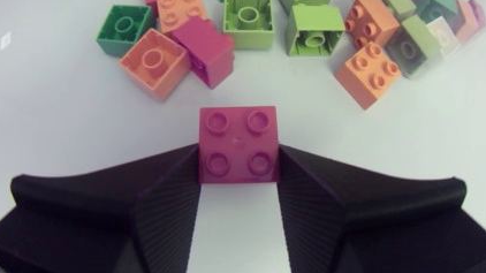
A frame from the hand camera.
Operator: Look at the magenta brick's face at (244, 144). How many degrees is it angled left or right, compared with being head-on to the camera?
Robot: 1 degree right
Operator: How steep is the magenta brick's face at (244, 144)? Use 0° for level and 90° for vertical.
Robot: 10 degrees
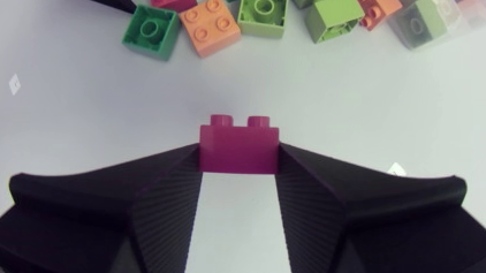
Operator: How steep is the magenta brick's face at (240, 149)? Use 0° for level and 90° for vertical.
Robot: 9 degrees
